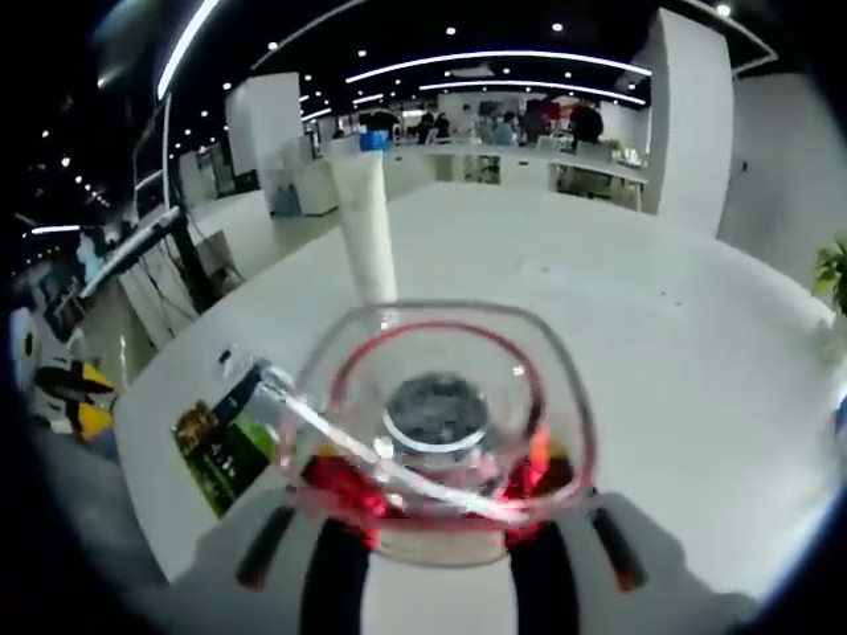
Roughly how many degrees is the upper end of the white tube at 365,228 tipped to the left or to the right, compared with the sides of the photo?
To the left by 9 degrees.

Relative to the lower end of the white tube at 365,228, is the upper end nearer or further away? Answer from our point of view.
Nearer.

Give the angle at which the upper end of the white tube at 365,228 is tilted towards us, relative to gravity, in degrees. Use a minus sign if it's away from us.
-3

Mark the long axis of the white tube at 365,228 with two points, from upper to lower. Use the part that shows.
355,153 and 379,304

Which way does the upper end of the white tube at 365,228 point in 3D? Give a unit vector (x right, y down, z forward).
[-0.09, -0.81, -0.58]

